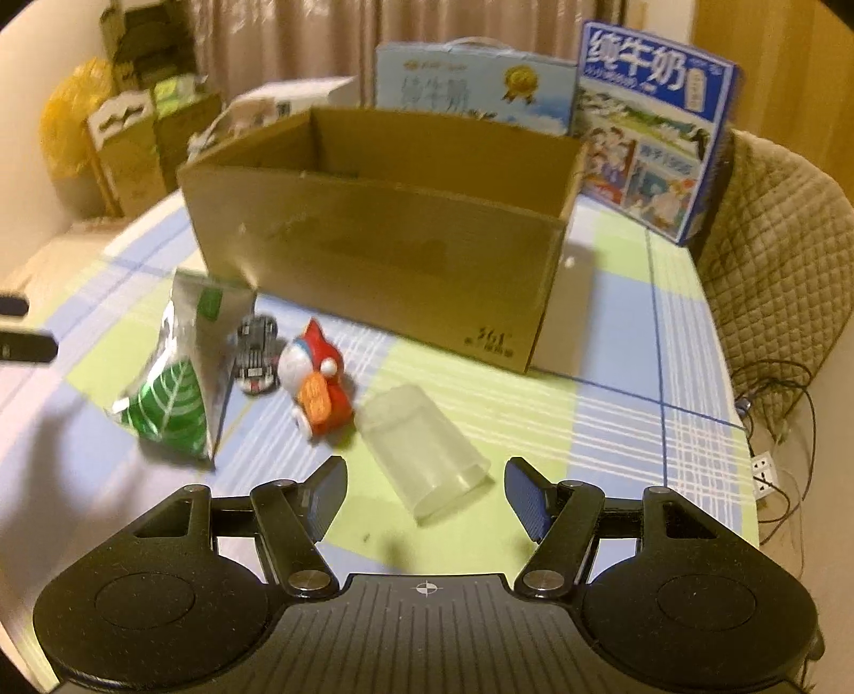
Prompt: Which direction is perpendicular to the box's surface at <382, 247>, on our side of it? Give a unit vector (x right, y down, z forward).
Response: x=-0.39, y=0.67, z=-0.63

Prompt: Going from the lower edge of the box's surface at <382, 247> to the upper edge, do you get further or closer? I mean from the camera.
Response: Closer.

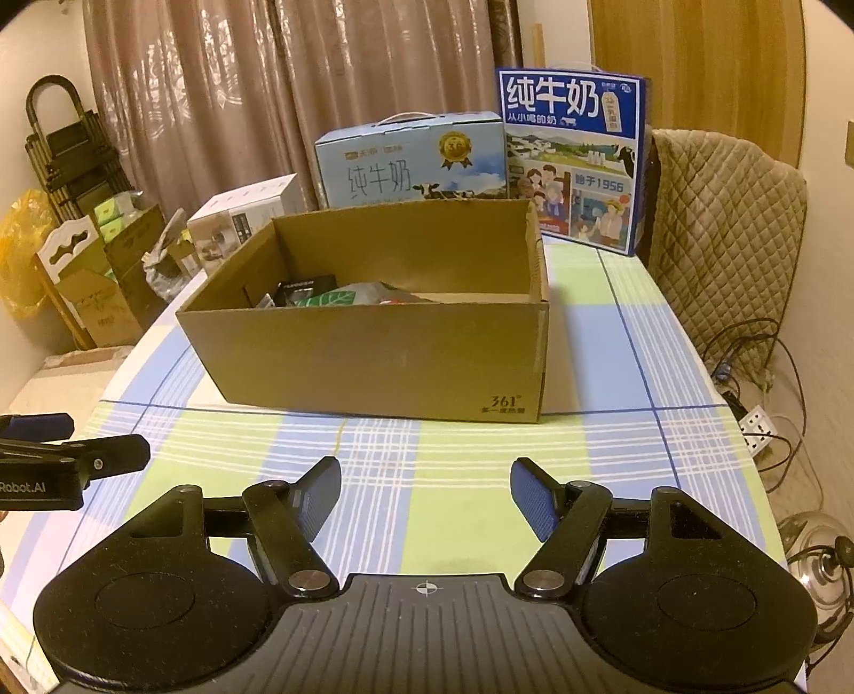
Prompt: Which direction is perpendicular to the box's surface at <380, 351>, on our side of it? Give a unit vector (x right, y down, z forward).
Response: x=-0.16, y=0.66, z=-0.73

